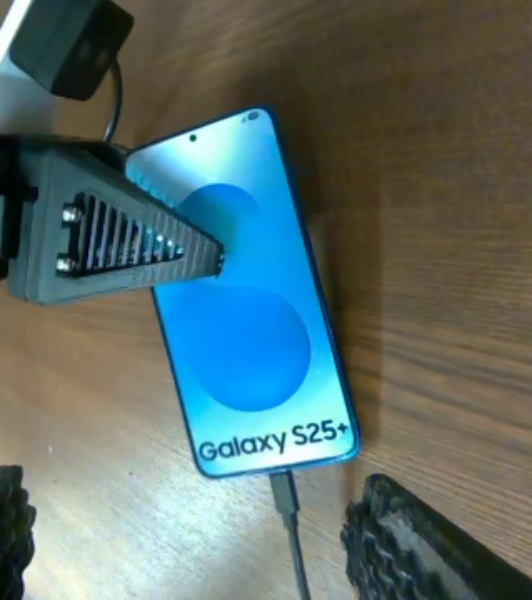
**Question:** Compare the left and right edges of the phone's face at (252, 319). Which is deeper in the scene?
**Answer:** Left

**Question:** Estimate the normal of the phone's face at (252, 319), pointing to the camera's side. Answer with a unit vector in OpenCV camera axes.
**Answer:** [-0.19, 0.03, -0.98]

